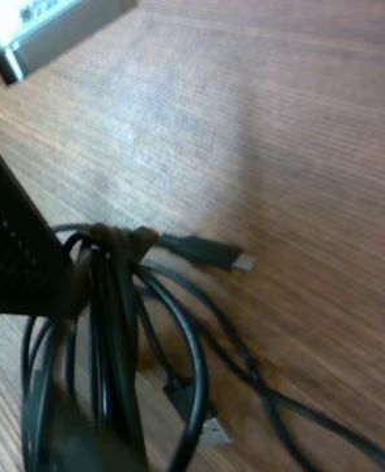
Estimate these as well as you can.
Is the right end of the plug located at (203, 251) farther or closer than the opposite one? closer
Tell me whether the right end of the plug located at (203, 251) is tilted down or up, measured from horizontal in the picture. down
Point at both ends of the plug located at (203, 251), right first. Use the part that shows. (253, 263) and (157, 240)
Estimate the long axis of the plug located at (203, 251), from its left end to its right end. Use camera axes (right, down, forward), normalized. (0.93, 0.22, -0.30)
